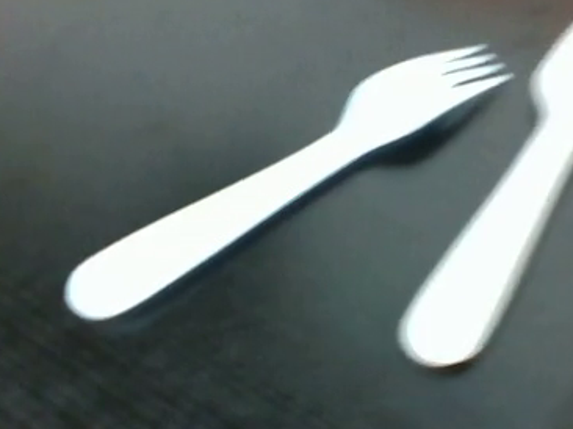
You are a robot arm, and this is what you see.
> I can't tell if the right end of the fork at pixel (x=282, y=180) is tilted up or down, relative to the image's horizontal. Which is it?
up
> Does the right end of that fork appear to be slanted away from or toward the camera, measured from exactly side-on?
away
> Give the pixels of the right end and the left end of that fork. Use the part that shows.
(x=493, y=43) and (x=73, y=313)
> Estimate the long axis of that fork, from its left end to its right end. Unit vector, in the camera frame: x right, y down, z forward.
x=0.83, y=-0.54, z=0.16
